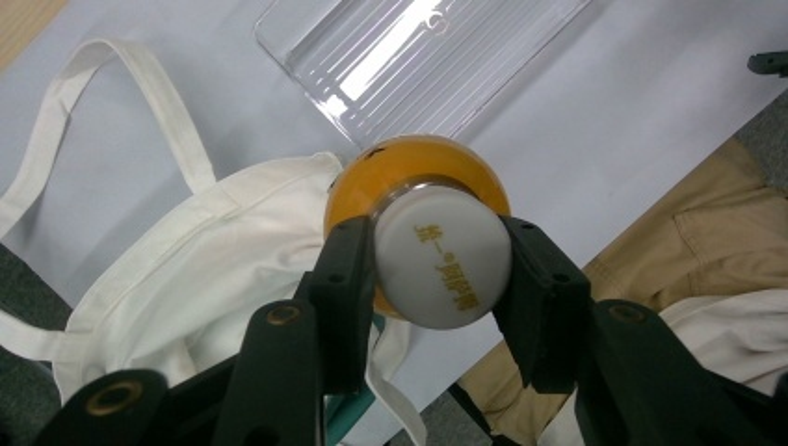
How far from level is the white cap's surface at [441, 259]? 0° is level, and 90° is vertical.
2°
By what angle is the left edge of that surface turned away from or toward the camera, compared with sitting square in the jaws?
0°
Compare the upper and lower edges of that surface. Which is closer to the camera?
upper
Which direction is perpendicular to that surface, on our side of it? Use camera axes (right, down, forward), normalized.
(-0.01, 0.13, -0.99)
